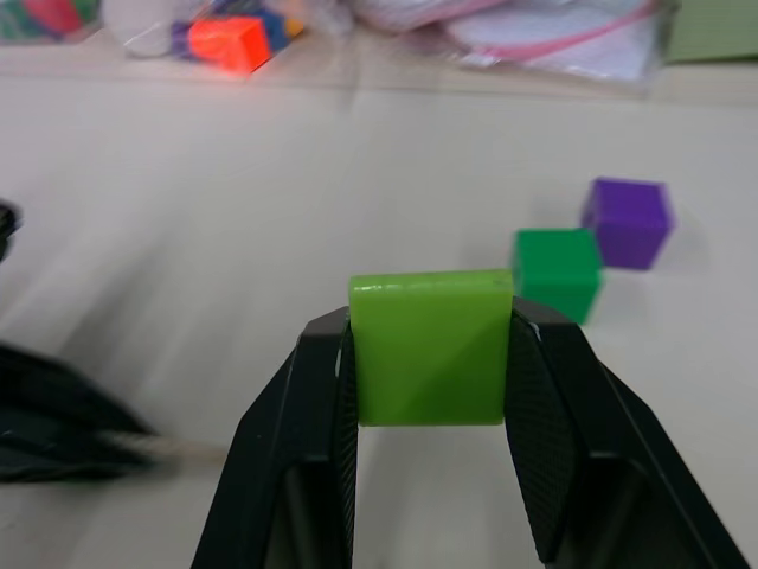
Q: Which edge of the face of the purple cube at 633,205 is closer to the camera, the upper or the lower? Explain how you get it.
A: Normal (right, down, forward): x=-0.07, y=-0.63, z=-0.77
Result: Lower.
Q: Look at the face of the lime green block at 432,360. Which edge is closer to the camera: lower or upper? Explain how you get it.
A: Normal (right, down, forward): x=-0.05, y=0.43, z=-0.90
Result: Upper.
